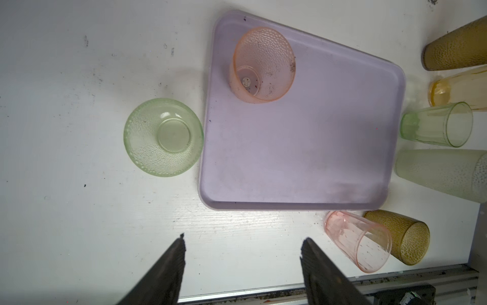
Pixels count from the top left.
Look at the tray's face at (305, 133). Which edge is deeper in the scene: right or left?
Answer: right
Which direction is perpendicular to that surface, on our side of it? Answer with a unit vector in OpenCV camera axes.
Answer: x=0.28, y=0.12, z=-0.95
